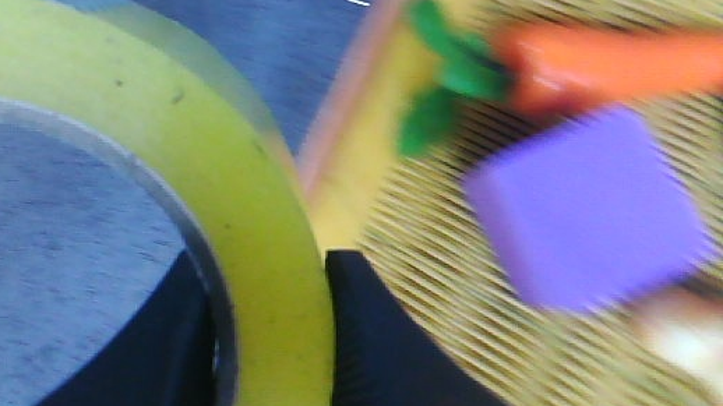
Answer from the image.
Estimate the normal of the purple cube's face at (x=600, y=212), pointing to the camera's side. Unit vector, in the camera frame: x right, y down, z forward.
x=0.14, y=-0.10, z=-0.99

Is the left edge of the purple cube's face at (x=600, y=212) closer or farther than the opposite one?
Closer

